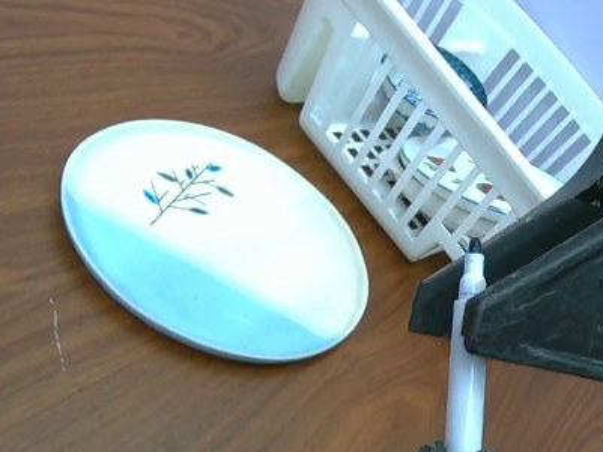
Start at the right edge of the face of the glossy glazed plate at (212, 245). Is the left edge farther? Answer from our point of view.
nope

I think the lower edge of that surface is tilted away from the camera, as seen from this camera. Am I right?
nope

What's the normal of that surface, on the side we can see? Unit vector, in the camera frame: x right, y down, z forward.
[0.44, -0.64, -0.63]

